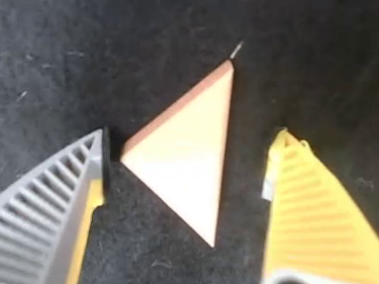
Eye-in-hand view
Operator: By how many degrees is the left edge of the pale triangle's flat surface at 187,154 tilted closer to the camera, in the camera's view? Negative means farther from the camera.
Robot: 7
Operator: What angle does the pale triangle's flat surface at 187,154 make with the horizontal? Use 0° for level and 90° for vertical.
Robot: 4°.
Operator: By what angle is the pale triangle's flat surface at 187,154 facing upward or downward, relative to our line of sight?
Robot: Downward by 31°.
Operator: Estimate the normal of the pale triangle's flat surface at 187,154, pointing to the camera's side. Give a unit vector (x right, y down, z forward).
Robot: x=0.11, y=0.49, z=-0.86
